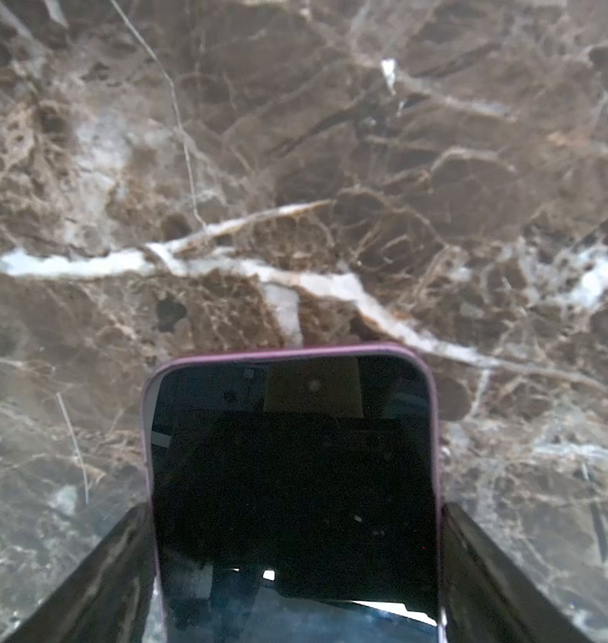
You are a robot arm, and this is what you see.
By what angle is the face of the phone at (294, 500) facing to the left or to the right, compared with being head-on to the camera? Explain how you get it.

Normal (right, down, forward): [0.01, 0.08, -1.00]
Result: 1 degree to the left

